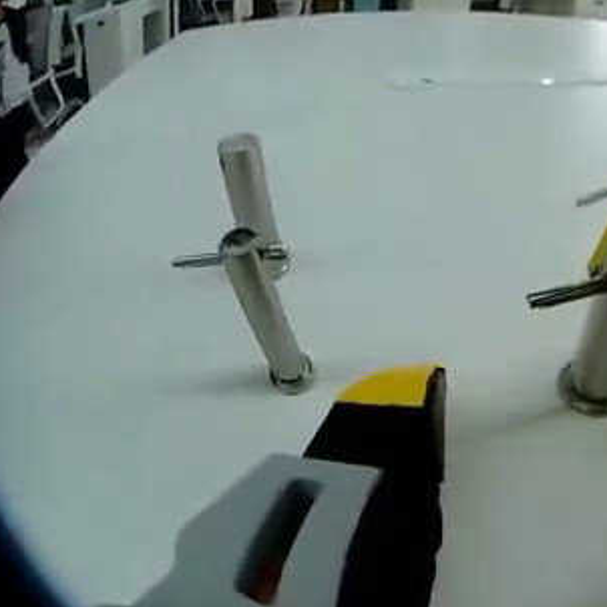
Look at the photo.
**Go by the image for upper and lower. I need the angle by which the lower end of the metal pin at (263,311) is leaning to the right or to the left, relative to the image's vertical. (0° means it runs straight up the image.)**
to the right by 23 degrees

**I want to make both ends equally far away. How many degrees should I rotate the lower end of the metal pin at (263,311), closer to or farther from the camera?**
turn it closer to the camera by 44 degrees

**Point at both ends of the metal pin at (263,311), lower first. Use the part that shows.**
(303,390) and (232,229)

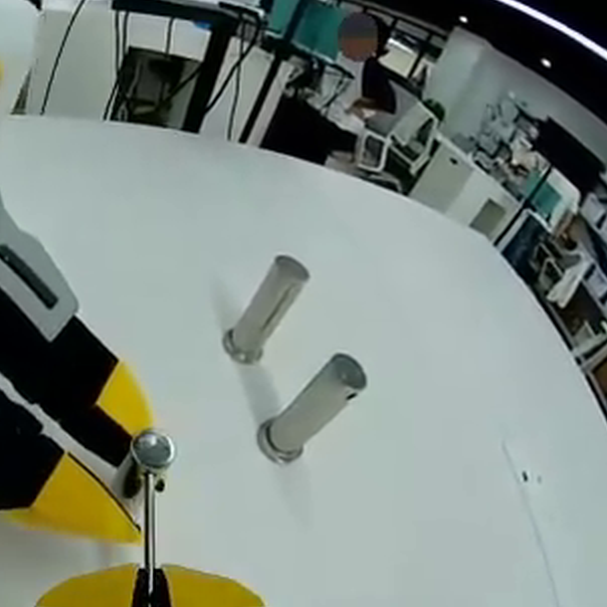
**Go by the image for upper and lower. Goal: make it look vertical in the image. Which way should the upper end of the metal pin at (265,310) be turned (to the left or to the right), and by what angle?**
turn it to the left by 33 degrees

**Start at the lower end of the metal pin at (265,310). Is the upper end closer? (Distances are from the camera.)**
yes

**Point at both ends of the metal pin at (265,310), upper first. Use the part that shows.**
(296,260) and (233,359)

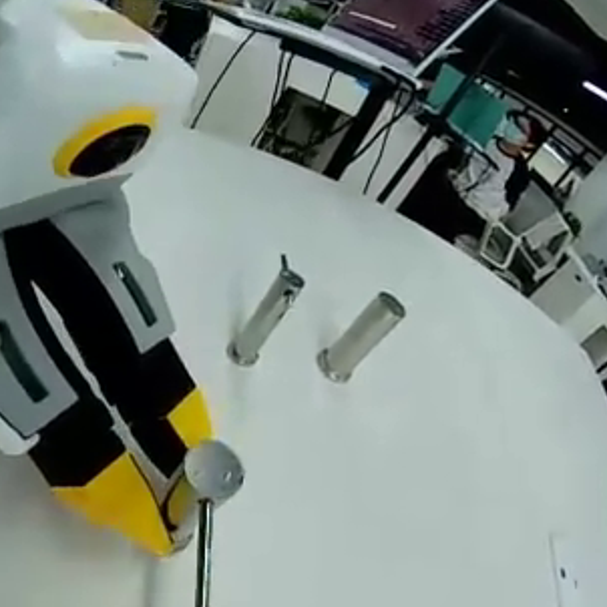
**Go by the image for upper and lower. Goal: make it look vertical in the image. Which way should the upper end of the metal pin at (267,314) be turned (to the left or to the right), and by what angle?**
turn it to the left by 34 degrees

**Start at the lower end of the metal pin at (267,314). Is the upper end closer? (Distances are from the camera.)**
yes

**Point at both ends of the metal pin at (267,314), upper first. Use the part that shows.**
(300,266) and (235,362)

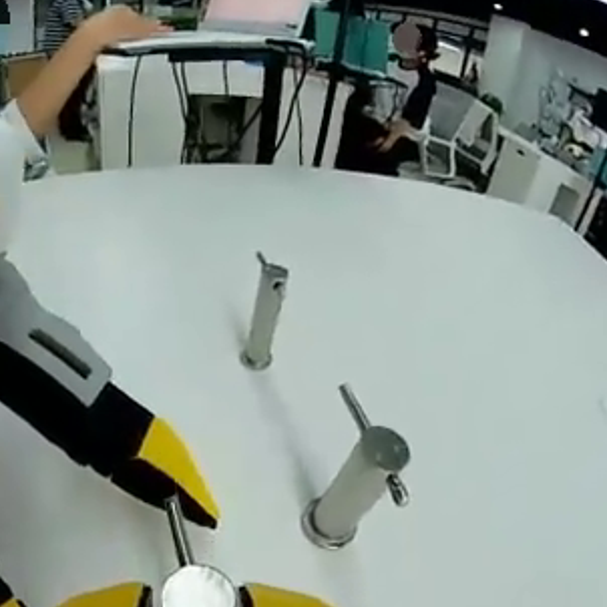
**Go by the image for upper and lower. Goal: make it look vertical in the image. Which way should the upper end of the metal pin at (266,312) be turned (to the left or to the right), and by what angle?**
turn it to the left by 12 degrees

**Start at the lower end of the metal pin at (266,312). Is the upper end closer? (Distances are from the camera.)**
yes

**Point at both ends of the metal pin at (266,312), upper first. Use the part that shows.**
(277,256) and (253,369)

